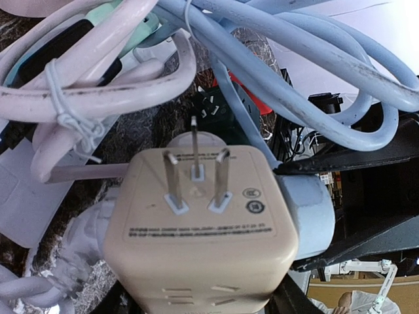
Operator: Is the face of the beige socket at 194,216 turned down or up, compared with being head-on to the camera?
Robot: up
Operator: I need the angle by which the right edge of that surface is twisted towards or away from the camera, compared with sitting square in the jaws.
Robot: 1° away
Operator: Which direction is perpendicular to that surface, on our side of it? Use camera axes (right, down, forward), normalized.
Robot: [0.01, -0.80, -0.60]
